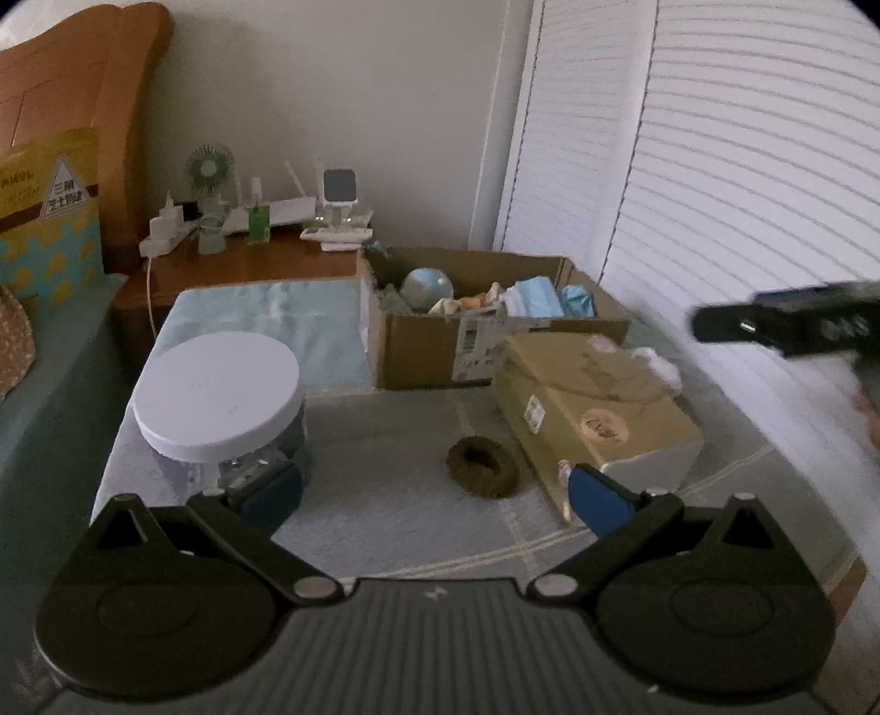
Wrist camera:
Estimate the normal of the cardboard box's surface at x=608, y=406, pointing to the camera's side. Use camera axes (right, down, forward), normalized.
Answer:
[0.13, -0.83, -0.55]
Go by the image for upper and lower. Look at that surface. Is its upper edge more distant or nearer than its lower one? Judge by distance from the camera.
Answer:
More distant
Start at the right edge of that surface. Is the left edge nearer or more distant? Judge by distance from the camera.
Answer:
Nearer
